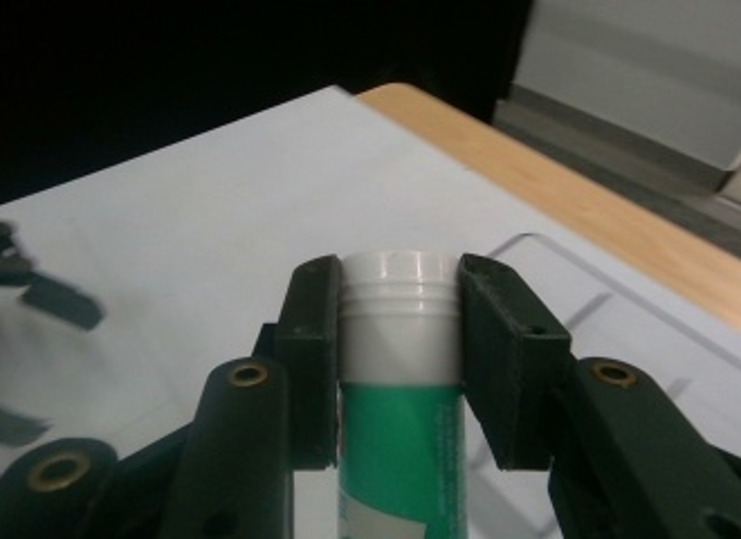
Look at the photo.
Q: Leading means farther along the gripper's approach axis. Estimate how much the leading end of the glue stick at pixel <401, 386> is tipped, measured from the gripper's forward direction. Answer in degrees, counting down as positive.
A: -58
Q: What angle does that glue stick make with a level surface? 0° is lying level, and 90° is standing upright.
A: 29°
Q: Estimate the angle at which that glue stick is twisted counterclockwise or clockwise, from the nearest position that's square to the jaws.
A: 0°
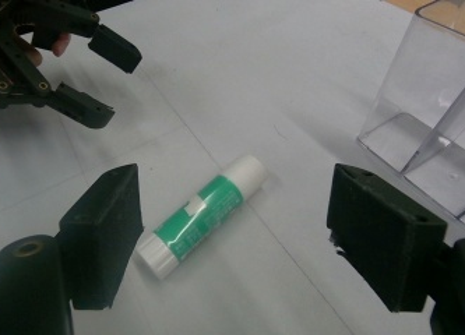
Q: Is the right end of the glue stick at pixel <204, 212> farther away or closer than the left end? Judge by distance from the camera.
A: Farther away
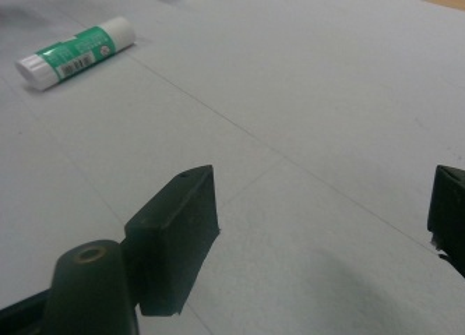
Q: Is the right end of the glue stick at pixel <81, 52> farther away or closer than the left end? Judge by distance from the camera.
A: Farther away
